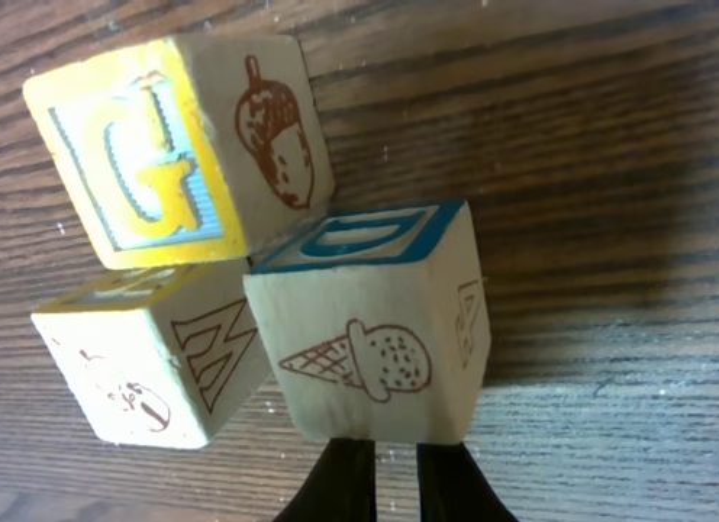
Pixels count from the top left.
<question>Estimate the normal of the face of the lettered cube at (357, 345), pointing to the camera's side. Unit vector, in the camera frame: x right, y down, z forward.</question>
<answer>x=-0.36, y=0.40, z=-0.85</answer>
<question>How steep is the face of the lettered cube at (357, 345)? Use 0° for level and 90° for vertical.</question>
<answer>1 deg</answer>
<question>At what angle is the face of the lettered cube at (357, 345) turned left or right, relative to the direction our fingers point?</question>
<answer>15 deg left</answer>
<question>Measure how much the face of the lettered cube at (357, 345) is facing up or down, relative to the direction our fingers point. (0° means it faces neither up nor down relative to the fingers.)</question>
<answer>0 deg</answer>
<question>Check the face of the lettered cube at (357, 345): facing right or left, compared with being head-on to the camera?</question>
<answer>left</answer>
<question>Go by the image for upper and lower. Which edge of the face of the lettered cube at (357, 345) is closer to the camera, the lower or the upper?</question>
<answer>upper</answer>
